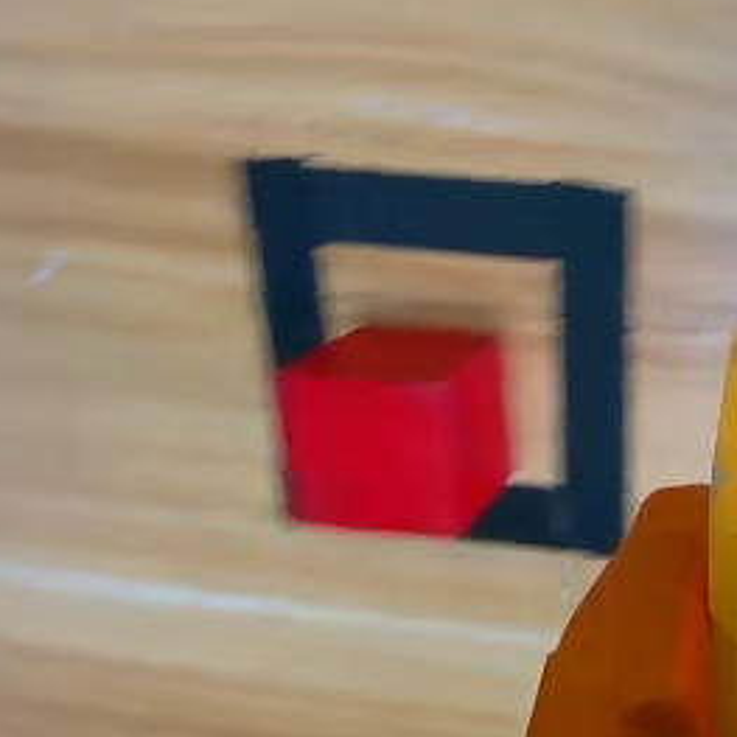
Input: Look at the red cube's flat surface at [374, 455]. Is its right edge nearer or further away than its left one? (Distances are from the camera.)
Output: nearer
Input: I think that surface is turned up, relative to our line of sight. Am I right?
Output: nope
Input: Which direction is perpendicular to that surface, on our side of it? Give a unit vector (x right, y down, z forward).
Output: x=-0.44, y=0.34, z=-0.84
